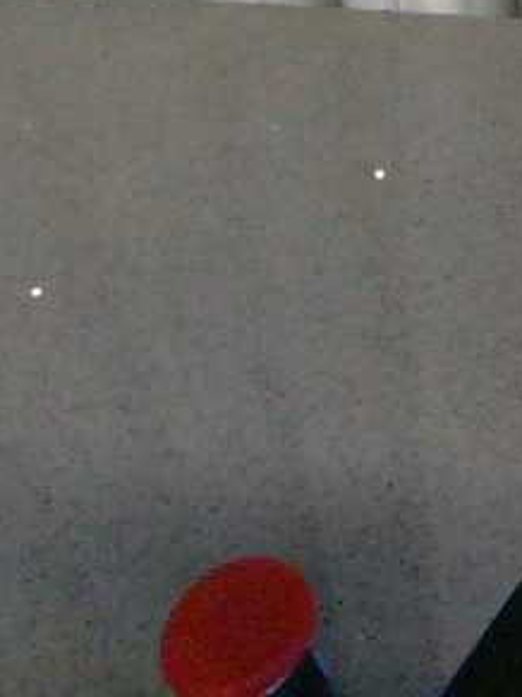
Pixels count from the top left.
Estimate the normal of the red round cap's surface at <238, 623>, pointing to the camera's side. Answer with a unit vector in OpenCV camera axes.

x=-0.15, y=-0.83, z=-0.54

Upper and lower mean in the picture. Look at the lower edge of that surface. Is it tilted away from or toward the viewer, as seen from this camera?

Toward the viewer

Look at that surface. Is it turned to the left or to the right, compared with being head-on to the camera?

To the left

